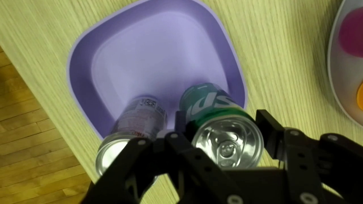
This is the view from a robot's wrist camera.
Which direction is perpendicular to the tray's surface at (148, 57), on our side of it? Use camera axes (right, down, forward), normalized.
(0.01, 0.30, -0.96)

